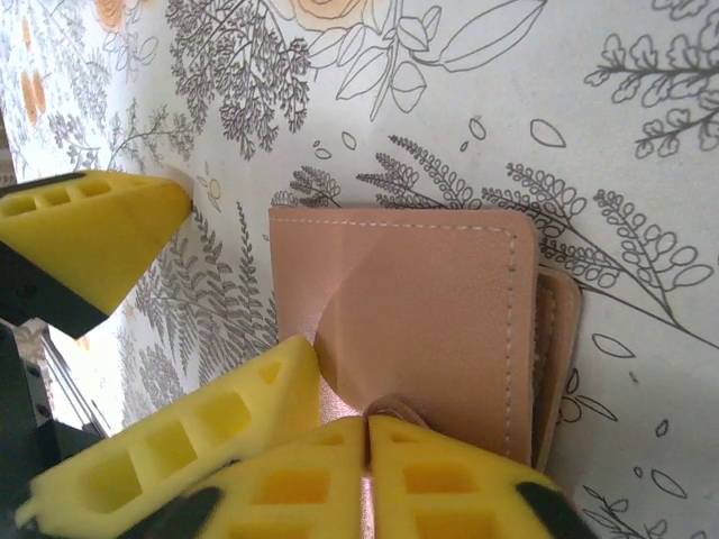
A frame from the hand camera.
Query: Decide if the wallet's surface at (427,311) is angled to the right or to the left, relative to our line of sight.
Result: To the left.
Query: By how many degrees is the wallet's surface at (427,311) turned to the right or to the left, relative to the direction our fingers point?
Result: 45° to the left.
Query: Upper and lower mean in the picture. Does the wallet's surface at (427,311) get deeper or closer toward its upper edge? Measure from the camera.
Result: Closer.
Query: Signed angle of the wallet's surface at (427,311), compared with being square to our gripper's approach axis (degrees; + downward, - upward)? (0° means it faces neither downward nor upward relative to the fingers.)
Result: -12
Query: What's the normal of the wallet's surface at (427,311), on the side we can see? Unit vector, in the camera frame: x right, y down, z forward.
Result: (-0.70, 0.17, -0.69)
